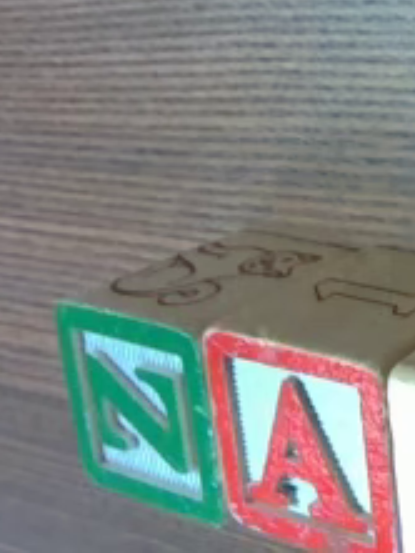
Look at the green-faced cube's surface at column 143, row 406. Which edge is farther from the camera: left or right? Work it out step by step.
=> Normal (right, down, forward): [-0.77, 0.34, -0.54]
Result: the left edge
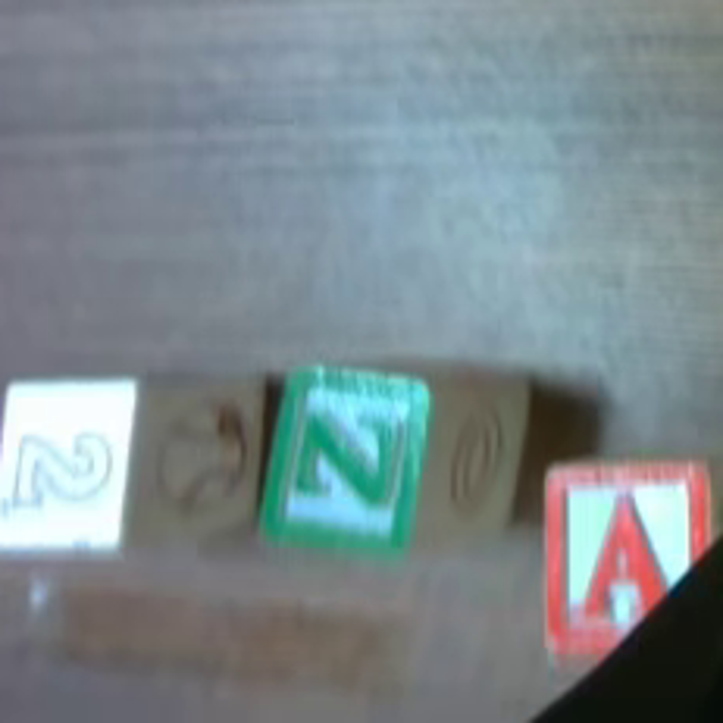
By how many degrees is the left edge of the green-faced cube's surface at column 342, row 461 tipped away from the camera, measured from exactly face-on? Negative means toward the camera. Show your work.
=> Normal (right, down, forward): [-0.65, 0.02, -0.76]
Result: 41
